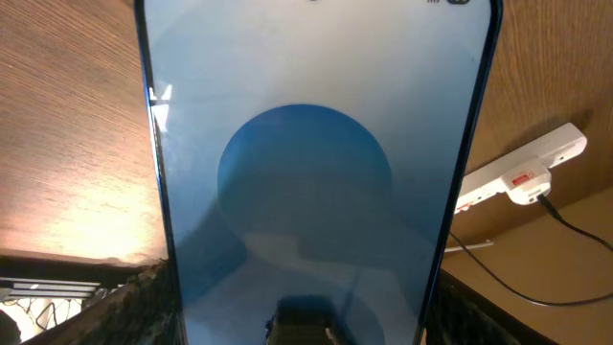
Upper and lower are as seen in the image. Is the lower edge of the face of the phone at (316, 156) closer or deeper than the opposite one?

Deeper.

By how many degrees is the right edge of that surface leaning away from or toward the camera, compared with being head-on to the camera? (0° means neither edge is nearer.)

0 deg.

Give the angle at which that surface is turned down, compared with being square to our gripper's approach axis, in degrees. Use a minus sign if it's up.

-3

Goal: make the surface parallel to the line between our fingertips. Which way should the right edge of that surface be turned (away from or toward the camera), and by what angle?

Turn it away from the camera by 2 deg.

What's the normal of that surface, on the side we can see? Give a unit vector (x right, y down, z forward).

x=-0.03, y=0.39, z=-0.92

